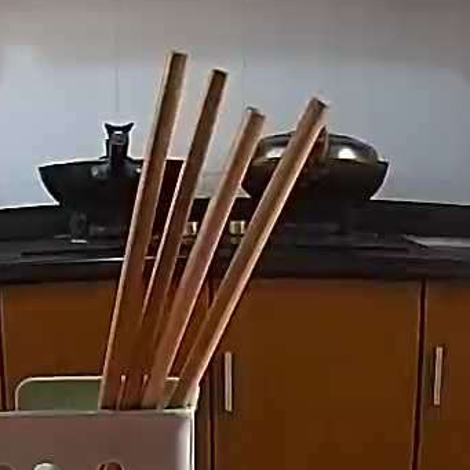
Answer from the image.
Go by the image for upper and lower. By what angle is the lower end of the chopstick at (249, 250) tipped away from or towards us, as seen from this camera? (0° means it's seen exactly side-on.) 7° away from us
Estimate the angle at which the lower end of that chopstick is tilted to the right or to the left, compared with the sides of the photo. 26° to the left
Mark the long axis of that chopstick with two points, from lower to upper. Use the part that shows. (177, 402) and (323, 102)
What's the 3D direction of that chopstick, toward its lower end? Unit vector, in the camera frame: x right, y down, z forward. (-0.42, 0.90, 0.10)
